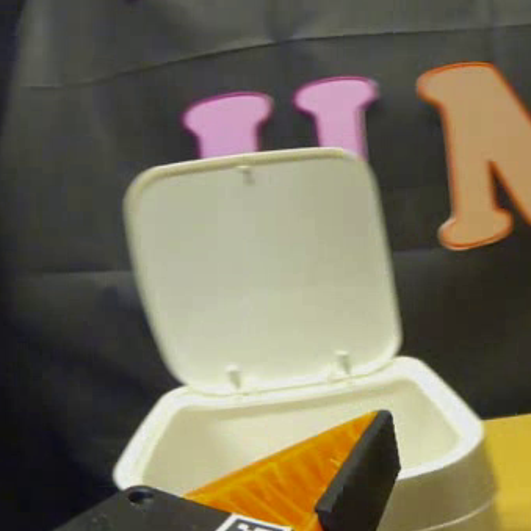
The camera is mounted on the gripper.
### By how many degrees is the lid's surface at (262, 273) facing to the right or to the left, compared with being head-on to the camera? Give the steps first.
Normal (right, down, forward): (-0.06, 0.25, -0.97)
Result: Left by 4°.

